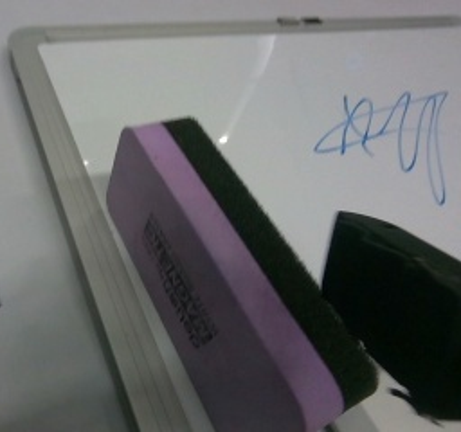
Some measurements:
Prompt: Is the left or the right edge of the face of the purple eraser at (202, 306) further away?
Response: Left.

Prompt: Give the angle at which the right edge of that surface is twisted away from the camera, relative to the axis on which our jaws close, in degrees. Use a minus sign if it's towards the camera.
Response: -63

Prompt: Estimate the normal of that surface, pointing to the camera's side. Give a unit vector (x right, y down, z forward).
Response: [-0.75, 0.20, -0.63]

